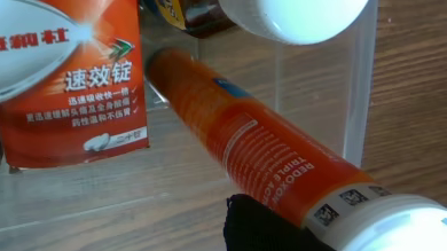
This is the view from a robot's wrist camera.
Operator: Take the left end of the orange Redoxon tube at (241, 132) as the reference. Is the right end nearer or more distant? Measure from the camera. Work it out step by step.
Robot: Ends: right (351, 229); left (153, 55)
Axis, left to right (right, down, forward): x=0.45, y=0.44, z=-0.77
Result: nearer
